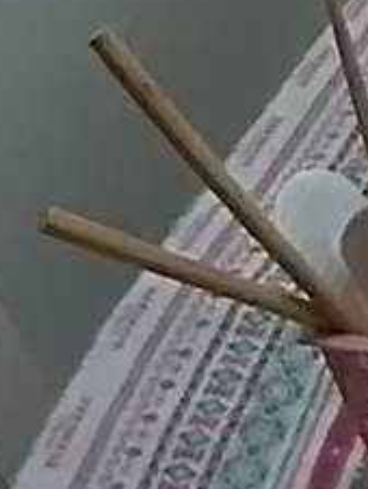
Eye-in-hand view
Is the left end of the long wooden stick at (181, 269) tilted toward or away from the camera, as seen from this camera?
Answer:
toward the camera
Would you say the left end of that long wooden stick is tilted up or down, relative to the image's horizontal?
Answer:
up
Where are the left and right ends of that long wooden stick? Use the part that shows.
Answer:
(40, 217) and (325, 318)
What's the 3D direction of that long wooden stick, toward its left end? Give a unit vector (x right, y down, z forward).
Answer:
(-0.85, -0.29, -0.43)
